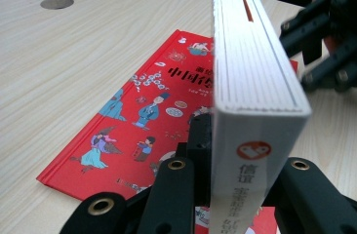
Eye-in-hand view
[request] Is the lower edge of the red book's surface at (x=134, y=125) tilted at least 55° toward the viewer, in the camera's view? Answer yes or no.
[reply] No
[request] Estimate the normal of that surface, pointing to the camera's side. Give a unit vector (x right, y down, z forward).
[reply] (-0.02, -0.64, -0.77)
